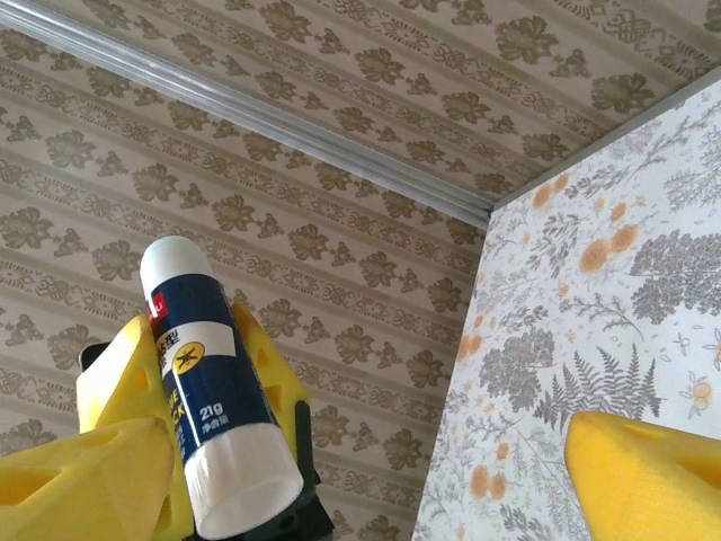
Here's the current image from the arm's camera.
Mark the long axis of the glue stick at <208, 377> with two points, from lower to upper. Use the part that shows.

<256, 526> and <165, 237>

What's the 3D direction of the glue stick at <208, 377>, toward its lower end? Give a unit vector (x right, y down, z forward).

(0.46, 0.64, -0.62)

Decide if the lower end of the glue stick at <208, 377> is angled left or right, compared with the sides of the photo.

right

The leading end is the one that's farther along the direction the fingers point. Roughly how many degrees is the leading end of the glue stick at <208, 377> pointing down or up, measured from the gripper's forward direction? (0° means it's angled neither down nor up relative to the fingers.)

21 deg up

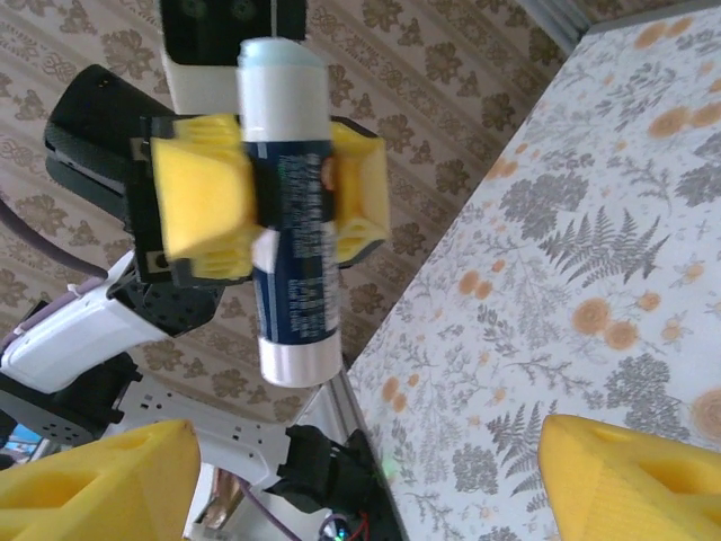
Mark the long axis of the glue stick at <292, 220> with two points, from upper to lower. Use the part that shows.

<284, 38> and <299, 387>

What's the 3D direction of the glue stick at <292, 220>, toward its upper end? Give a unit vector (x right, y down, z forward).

(-0.01, -0.98, -0.22)

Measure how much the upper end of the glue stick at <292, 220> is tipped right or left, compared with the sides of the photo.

2 deg left

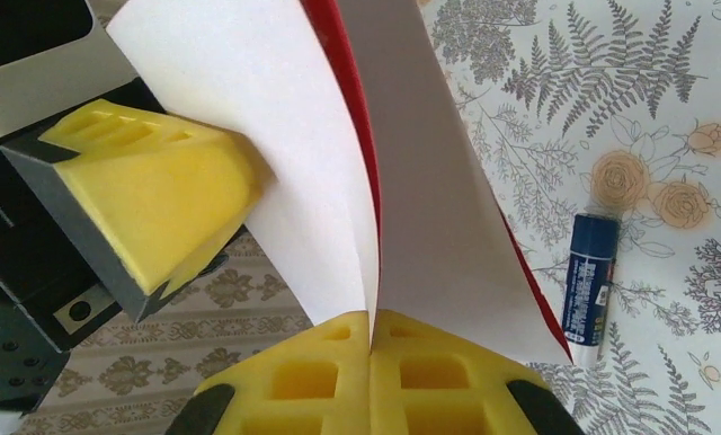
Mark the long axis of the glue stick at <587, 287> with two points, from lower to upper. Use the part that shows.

<577, 365> and <596, 213>

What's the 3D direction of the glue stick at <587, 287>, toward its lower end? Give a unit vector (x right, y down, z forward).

(-0.10, 0.98, 0.16)

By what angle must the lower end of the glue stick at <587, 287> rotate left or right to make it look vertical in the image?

turn it 7 deg right

